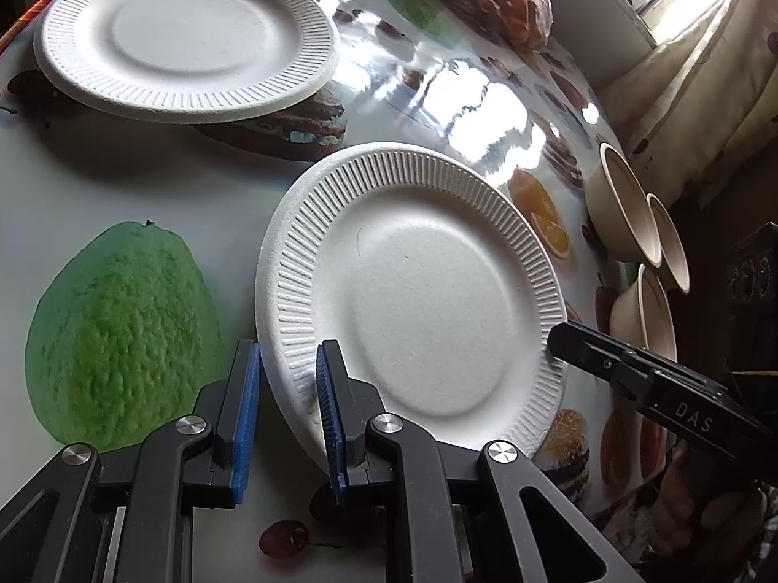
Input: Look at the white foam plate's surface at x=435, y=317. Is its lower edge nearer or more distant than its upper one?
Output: nearer
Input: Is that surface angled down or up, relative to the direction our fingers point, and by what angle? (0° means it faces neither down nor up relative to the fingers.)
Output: 38° up
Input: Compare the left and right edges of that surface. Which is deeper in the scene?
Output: right
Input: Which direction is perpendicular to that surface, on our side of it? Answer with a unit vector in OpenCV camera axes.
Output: [0.52, -0.29, -0.80]
